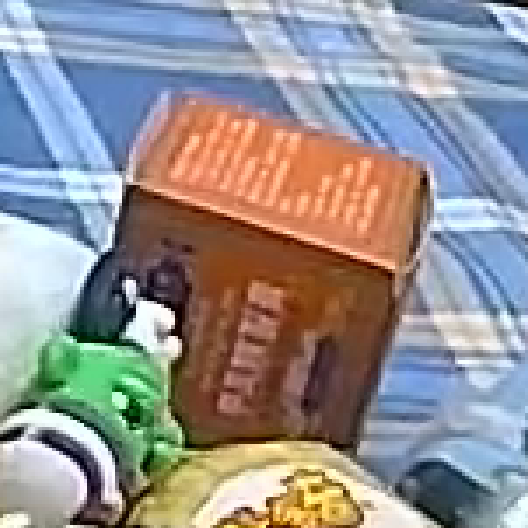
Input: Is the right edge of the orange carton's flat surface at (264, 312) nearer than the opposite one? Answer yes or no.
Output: yes
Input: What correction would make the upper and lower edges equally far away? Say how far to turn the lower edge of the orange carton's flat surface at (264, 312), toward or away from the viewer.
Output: turn it toward the viewer by 22°
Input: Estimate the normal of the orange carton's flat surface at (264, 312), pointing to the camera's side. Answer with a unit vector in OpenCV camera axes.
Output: x=-0.16, y=0.36, z=-0.92
